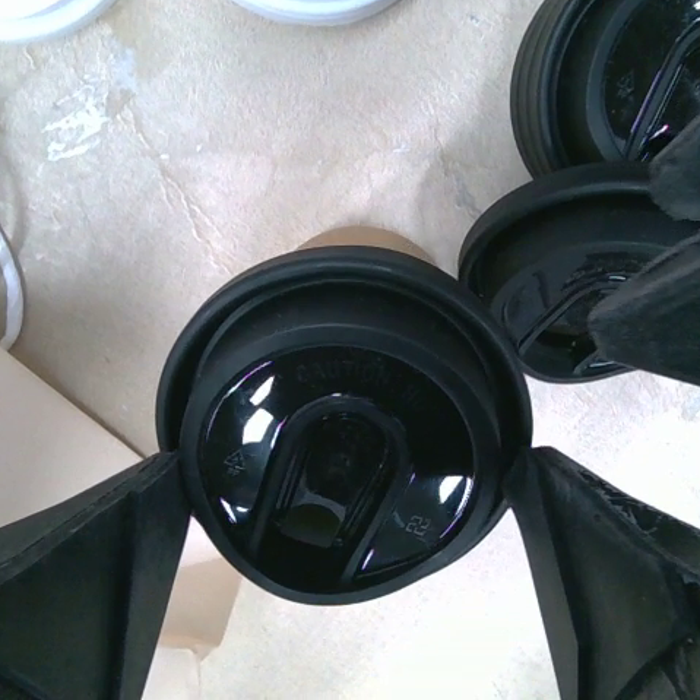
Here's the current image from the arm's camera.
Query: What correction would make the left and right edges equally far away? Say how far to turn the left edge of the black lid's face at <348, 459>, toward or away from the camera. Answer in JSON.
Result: {"turn": "toward", "degrees": 4}
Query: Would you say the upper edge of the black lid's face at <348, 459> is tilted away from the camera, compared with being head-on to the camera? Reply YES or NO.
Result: NO
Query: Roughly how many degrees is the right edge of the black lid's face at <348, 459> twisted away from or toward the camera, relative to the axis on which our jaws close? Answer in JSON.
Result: {"direction": "none", "degrees": 0}
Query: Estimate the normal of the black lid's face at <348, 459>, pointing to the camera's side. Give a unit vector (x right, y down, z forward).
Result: (-0.06, 0.33, -0.94)
